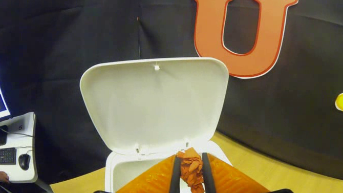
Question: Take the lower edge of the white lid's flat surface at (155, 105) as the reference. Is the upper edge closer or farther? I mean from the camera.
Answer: closer

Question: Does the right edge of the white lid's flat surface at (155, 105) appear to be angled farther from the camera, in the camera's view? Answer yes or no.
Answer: yes

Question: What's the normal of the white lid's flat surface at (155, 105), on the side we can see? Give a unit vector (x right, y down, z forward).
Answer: [0.20, 0.60, -0.78]

